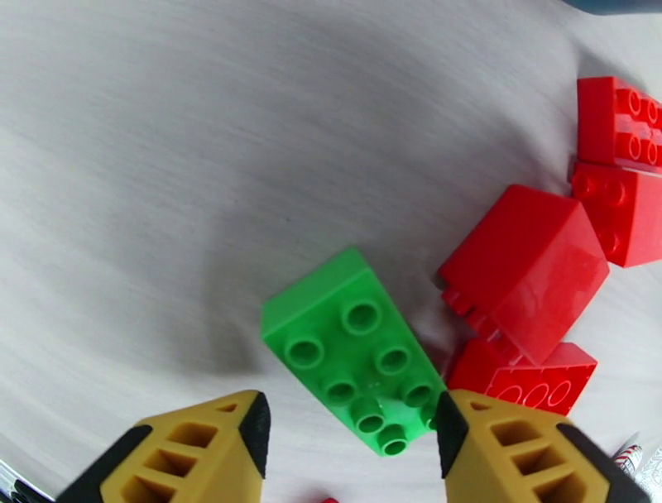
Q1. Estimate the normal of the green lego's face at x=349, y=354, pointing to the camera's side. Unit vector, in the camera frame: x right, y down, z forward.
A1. (0.13, 0.27, -0.95)

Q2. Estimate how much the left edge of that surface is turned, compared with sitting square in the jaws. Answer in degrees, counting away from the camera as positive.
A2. -9

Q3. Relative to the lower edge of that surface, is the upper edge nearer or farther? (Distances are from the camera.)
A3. Nearer.

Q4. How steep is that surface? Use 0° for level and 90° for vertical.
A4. 2°.

